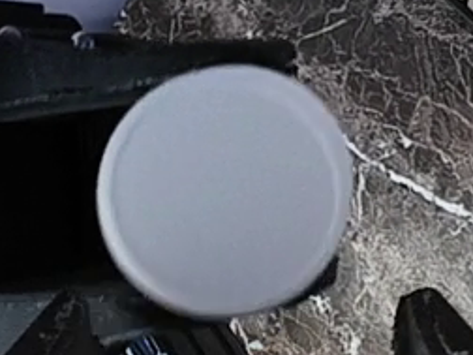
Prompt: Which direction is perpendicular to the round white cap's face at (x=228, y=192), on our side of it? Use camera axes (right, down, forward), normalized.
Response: (-0.07, 0.06, -1.00)

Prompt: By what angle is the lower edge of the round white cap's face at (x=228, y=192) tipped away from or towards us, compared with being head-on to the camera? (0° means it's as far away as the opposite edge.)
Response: 5° away

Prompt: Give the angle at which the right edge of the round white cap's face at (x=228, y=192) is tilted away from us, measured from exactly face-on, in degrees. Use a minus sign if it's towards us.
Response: -5

